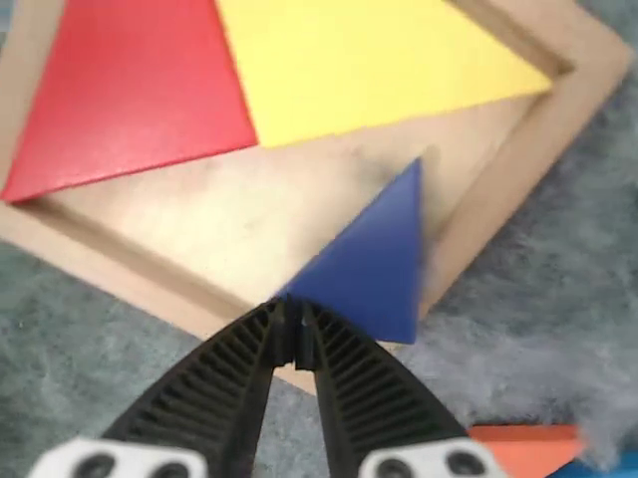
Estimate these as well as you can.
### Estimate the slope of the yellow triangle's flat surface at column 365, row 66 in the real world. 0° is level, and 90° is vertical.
2 degrees.

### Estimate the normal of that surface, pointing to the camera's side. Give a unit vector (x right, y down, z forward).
(0.00, 0.41, -0.91)

